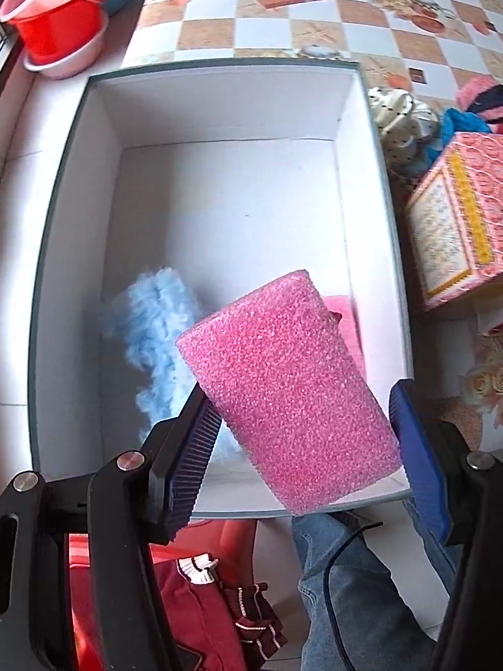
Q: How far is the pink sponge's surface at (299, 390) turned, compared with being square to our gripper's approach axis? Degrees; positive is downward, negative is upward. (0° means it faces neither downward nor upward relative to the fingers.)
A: -16
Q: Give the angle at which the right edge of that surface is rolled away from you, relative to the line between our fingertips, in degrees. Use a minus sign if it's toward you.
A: 1
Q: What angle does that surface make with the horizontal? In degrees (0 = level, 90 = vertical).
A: 15°
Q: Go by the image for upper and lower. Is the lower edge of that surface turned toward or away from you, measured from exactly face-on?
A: away
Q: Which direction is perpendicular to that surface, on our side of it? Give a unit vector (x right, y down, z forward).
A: (-0.11, 0.11, -0.99)
